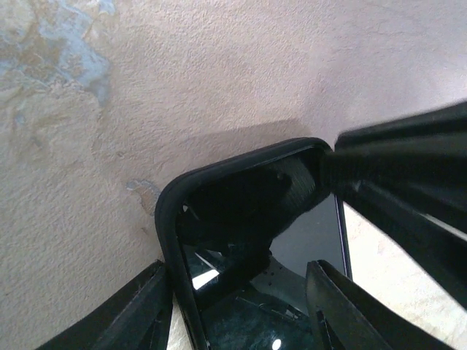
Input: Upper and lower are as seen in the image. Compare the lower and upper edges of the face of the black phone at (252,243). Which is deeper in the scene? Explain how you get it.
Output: Normal (right, down, forward): (0.50, 0.15, -0.85)
Result: Lower.
